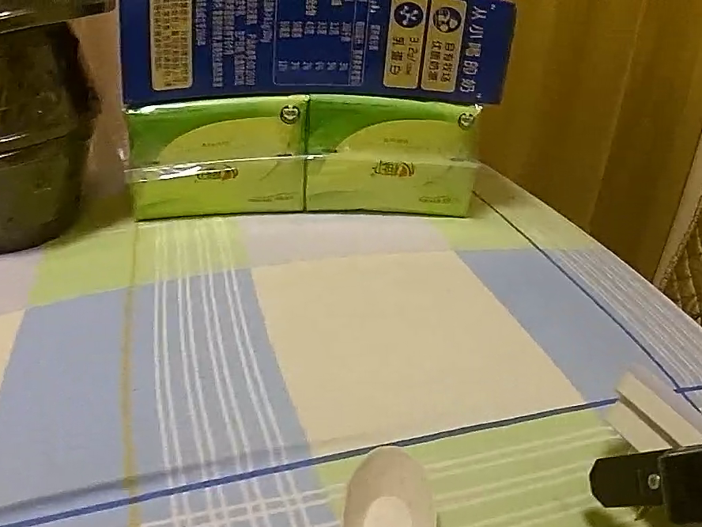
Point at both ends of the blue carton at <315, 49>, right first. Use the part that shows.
<509, 68> and <120, 61>

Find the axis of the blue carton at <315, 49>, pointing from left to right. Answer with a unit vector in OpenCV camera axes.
(0.98, -0.01, 0.19)

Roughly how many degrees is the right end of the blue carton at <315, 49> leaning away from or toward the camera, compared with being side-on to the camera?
Away from the camera by 8 degrees

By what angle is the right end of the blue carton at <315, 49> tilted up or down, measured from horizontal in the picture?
Down by 1 degree

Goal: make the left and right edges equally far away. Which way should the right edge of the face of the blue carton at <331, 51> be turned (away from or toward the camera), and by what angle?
Turn it toward the camera by 8 degrees

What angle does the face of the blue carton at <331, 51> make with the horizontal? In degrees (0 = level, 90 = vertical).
90 degrees

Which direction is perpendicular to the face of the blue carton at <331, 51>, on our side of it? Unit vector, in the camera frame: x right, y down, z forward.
(0.17, 0.45, -0.87)

